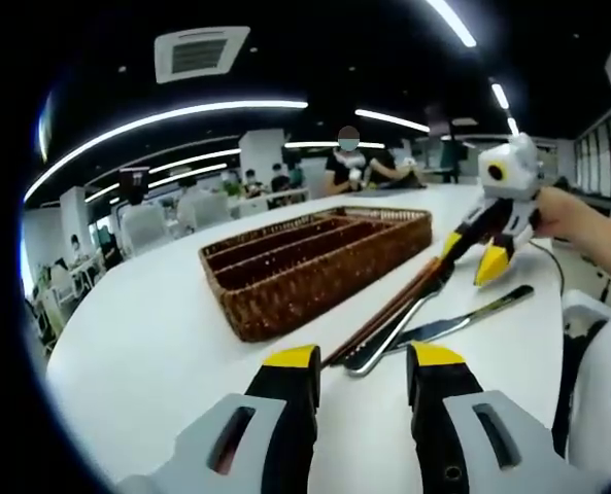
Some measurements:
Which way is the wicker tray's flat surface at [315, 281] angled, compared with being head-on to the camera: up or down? Down.
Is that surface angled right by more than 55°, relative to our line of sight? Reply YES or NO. NO
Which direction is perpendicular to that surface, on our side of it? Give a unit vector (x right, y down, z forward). (0.50, 0.09, -0.86)
